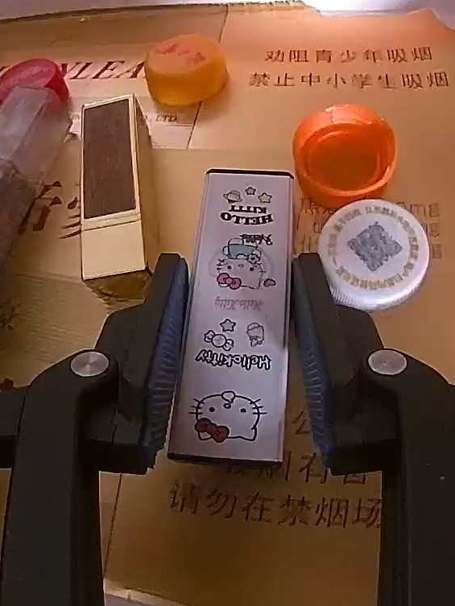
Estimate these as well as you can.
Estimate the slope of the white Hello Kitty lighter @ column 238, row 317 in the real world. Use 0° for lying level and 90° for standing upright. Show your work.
Ends: upper column 251, row 167; lower column 225, row 465
Axis, lower to upper (right, down, forward): [0.09, -0.94, 0.33]
Up: [-0.13, -0.37, -0.92]
Result: 2 deg
